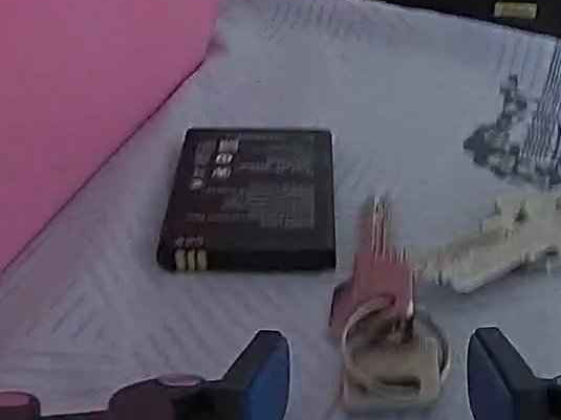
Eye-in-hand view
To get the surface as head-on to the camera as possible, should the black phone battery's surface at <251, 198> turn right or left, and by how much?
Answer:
Turn it right by 5°.
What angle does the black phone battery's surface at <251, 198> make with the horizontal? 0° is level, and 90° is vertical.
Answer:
0°.
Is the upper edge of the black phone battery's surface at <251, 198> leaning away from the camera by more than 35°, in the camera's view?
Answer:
Yes.
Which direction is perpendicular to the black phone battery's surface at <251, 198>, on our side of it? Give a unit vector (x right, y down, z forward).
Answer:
(-0.03, -0.78, -0.62)
